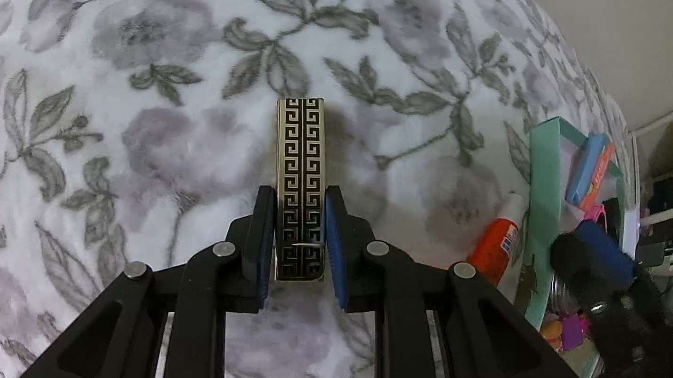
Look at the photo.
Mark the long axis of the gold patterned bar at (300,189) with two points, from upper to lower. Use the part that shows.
(301,98) and (299,280)
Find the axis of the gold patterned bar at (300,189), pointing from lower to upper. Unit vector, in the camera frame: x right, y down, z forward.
(-0.01, -1.00, 0.05)
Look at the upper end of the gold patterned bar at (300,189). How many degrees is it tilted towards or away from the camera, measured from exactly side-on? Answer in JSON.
{"direction": "away", "degrees": 3}
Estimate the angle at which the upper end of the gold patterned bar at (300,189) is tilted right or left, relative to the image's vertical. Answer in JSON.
{"direction": "right", "degrees": 1}
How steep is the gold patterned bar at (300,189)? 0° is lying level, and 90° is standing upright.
3°
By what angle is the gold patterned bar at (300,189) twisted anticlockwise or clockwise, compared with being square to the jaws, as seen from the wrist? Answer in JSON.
{"direction": "clockwise", "degrees": 1}
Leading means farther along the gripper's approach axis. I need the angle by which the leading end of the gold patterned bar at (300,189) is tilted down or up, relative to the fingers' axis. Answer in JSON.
{"direction": "up", "degrees": 58}
